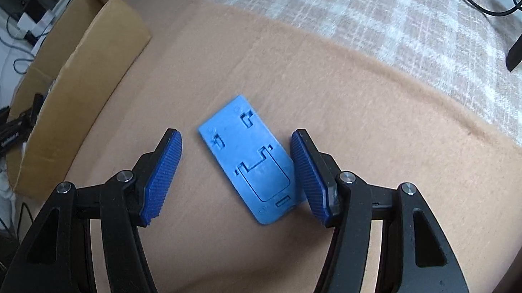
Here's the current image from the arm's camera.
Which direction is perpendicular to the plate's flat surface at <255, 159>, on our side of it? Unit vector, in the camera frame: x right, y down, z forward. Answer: [-0.21, -0.13, -0.97]
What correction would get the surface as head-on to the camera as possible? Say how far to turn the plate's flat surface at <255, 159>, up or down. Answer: Turn it down by 4 degrees
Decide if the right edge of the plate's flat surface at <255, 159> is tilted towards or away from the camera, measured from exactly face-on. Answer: Towards
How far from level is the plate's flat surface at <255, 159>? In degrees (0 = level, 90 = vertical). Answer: 4 degrees
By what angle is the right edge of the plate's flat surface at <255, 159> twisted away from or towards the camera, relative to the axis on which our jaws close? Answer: Towards by 19 degrees
